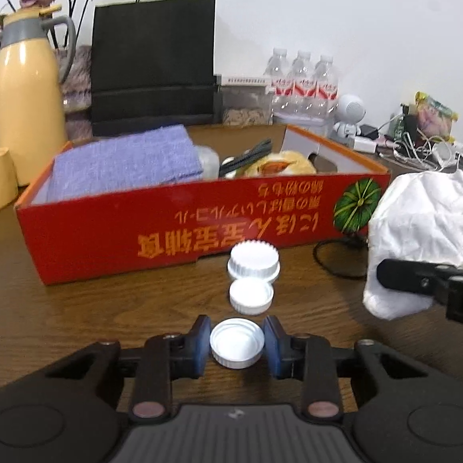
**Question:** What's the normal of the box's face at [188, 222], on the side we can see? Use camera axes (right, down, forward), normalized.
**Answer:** (0.30, 0.52, -0.80)

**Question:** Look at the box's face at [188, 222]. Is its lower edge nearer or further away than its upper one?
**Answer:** further away

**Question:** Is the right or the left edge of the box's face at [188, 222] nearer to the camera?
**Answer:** left

